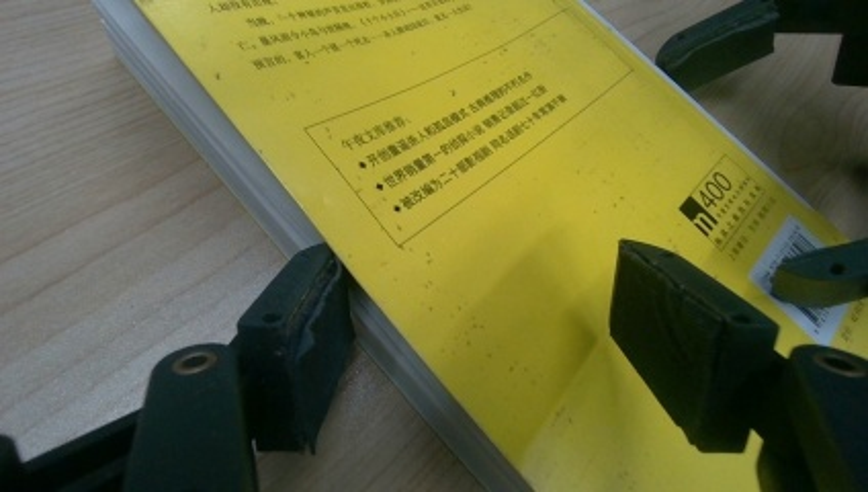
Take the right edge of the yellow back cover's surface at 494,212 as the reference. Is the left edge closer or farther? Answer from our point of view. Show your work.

Normal (right, down, forward): x=0.30, y=-0.40, z=-0.87
Result: closer

